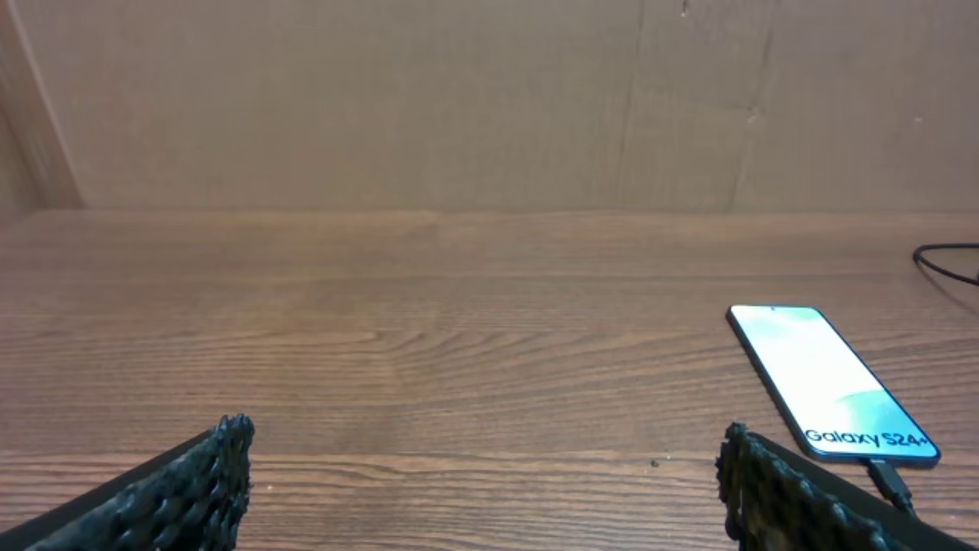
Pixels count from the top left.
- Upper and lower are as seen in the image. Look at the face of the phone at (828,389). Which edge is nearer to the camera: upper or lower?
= lower
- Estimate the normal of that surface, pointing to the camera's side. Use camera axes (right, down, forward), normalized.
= (-0.02, -0.86, -0.51)
